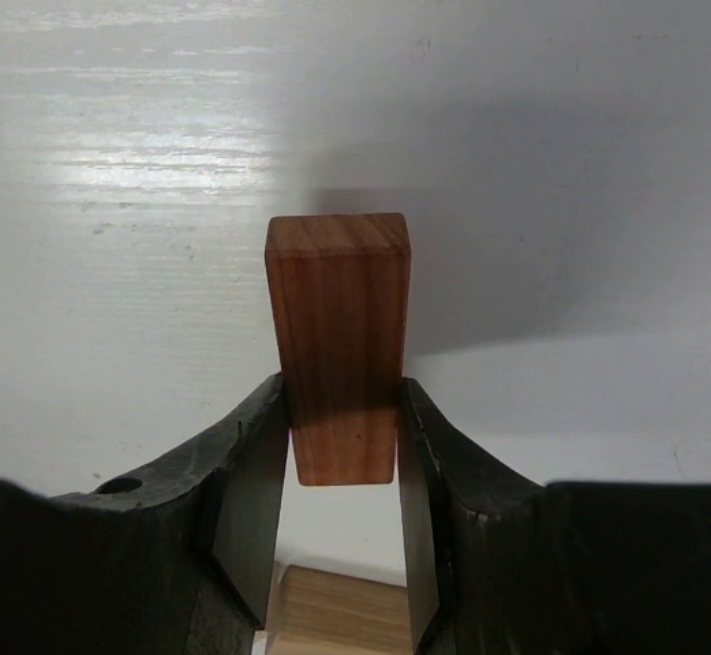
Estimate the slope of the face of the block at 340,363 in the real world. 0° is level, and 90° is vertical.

6°

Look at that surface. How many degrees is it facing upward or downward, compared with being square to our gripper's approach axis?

up by 6°

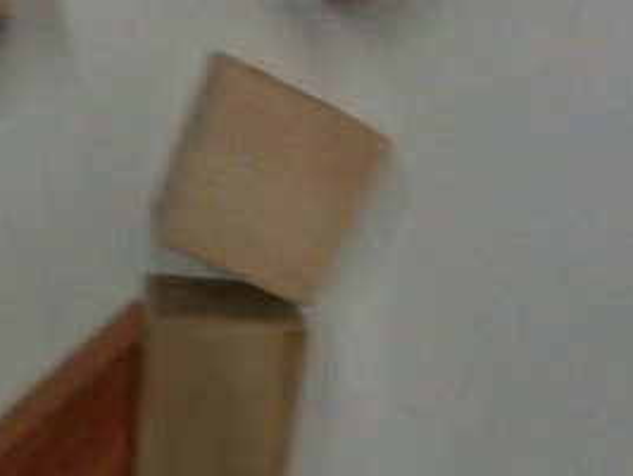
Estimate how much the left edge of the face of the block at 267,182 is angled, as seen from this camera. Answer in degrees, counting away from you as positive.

-8

